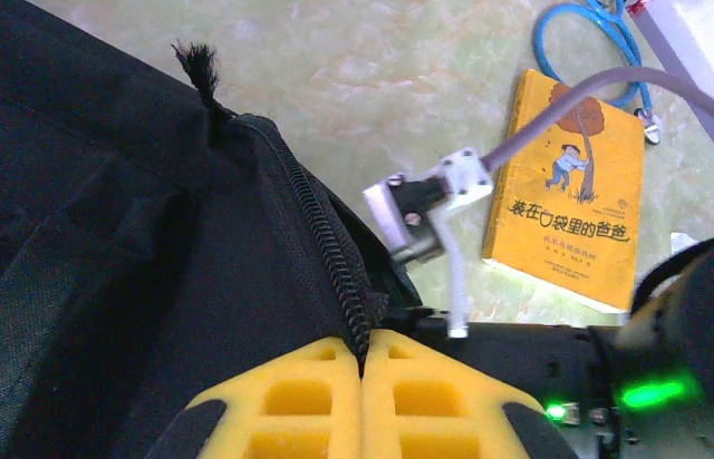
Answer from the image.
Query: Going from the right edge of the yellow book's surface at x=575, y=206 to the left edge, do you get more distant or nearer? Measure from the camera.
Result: Nearer.
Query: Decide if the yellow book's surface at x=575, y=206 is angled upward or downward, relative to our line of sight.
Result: Upward.
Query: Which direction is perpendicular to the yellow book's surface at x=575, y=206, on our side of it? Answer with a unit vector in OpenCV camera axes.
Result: x=0.24, y=-0.21, z=-0.95
